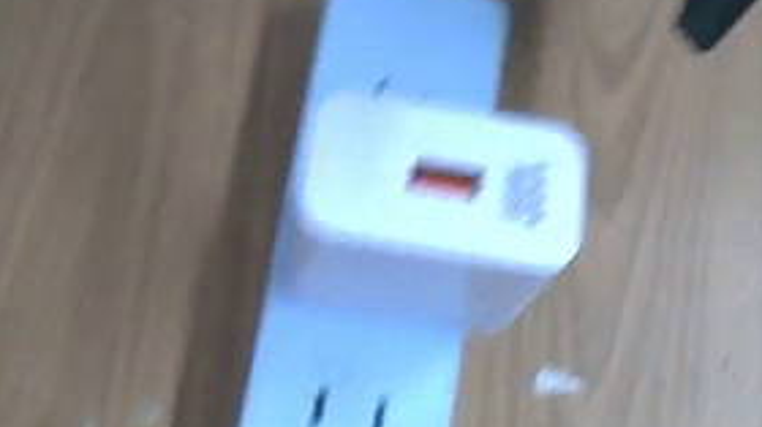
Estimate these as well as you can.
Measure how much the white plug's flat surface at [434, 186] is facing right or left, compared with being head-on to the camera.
10° right
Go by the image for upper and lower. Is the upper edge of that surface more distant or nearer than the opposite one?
more distant
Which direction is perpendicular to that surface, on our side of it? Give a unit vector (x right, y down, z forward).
x=0.12, y=-0.34, z=-0.93
